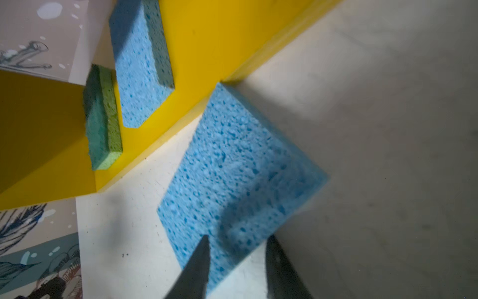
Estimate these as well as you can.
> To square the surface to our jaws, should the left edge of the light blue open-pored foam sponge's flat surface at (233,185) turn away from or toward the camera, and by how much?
turn it 38° toward the camera
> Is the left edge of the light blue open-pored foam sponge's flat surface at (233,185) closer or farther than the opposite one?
farther
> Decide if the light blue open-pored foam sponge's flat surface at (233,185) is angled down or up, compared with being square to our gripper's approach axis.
up
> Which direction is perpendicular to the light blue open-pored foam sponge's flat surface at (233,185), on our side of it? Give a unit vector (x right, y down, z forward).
[-0.61, 0.05, -0.79]
